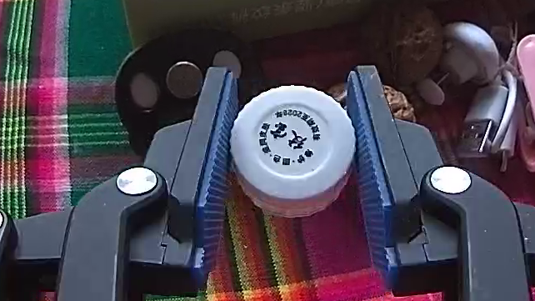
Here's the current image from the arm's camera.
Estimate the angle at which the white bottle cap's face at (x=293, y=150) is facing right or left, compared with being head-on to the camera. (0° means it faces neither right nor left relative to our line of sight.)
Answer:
Left by 1°.
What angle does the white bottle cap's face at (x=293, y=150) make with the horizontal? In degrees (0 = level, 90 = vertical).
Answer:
9°.
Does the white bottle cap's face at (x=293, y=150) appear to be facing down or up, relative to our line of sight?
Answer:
Up.
